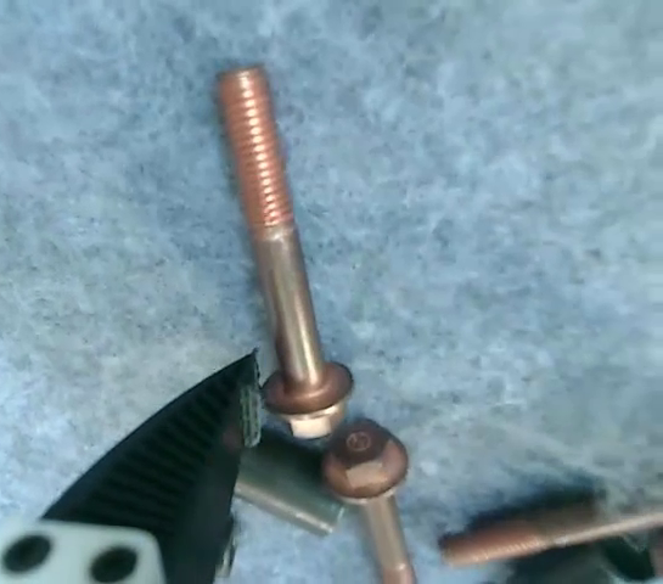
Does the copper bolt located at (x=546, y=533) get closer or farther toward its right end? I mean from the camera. closer
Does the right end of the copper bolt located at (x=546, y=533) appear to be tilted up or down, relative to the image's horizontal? up
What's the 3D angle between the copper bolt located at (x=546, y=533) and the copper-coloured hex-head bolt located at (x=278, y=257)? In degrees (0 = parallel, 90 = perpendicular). 65 degrees
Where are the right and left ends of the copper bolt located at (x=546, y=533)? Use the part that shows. (x=662, y=511) and (x=440, y=551)
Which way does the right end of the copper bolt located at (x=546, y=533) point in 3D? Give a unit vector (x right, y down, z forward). x=0.79, y=-0.41, z=-0.46
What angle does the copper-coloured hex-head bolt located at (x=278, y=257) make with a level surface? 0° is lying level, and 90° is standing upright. 4 degrees
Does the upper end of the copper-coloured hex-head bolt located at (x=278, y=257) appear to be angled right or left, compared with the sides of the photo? left
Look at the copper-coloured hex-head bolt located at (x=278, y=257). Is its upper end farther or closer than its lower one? closer
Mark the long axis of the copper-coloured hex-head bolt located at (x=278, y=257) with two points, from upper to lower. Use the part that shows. (x=239, y=68) and (x=316, y=437)
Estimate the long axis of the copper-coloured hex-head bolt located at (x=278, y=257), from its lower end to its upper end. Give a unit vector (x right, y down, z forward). x=-0.16, y=-0.90, z=-0.41
